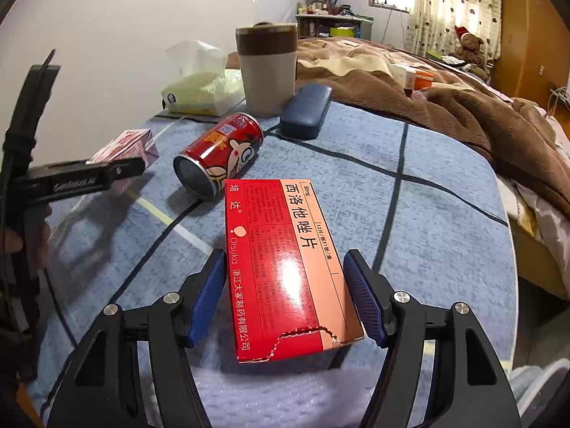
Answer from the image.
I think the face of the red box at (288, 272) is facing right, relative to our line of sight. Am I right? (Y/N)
Y
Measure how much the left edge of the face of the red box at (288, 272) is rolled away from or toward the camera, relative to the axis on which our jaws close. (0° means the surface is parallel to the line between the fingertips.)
Toward the camera by 8 deg.
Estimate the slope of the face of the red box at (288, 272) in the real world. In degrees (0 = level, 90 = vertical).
11 deg.
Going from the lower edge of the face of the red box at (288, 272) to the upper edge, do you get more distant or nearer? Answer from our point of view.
More distant.
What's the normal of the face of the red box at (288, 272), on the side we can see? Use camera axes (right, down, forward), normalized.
(0.15, -0.64, -0.76)
